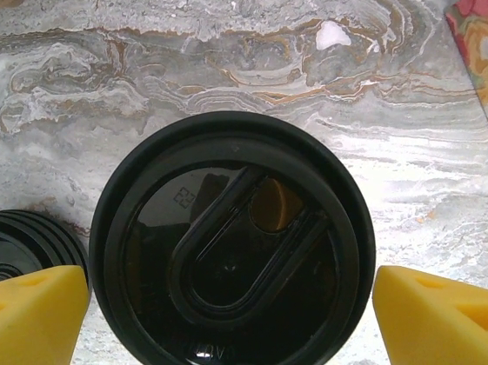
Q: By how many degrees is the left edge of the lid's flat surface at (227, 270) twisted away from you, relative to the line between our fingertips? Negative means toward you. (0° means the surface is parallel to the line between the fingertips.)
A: 0
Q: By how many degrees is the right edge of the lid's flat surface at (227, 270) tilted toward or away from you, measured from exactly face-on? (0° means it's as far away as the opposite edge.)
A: 0°
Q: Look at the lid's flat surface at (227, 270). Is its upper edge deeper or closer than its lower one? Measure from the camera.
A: closer
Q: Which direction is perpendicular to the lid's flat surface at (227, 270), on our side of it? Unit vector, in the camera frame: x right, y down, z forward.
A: x=0.05, y=0.11, z=-0.99
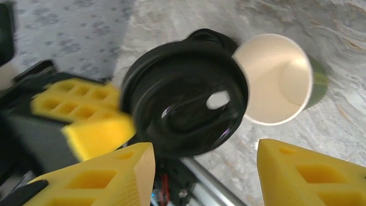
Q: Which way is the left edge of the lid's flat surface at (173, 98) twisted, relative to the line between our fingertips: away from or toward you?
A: toward me
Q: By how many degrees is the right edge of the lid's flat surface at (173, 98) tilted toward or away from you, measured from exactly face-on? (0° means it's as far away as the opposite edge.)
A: 7° away from me
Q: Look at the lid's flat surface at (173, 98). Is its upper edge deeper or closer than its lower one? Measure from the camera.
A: closer
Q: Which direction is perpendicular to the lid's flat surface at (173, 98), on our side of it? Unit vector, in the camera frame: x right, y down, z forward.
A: x=0.14, y=0.51, z=-0.85
